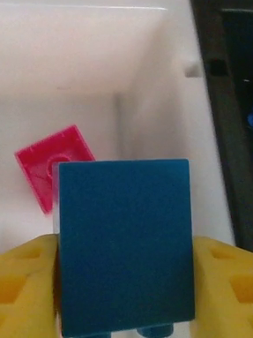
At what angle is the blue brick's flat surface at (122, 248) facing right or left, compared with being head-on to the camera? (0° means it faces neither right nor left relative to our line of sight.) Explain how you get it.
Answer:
Normal (right, down, forward): x=0.17, y=-0.09, z=-0.98
Result: 9 deg right
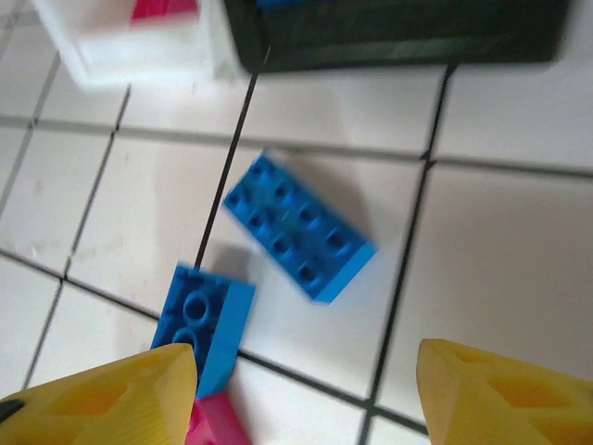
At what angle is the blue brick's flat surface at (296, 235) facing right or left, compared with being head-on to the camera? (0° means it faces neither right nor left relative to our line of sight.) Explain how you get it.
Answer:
Normal (right, down, forward): x=-0.43, y=-0.22, z=-0.87
Result: 26 deg left
